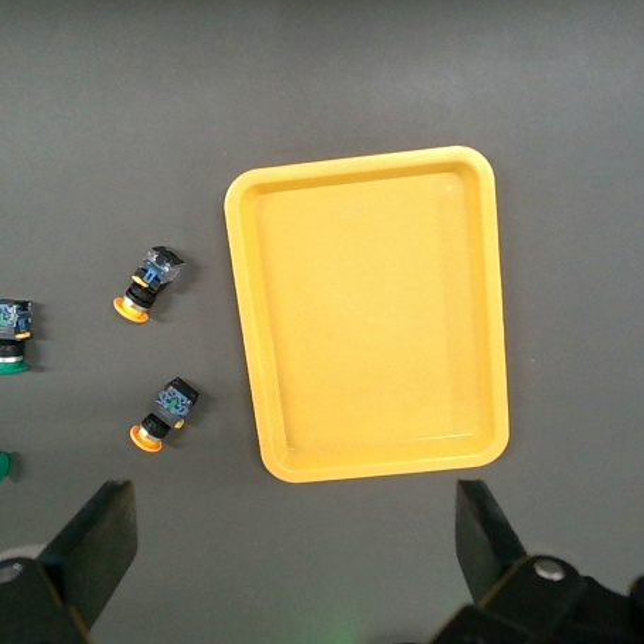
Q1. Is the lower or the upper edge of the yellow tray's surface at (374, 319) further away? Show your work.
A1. Normal (right, down, forward): x=-0.04, y=0.22, z=-0.98
Result: Lower

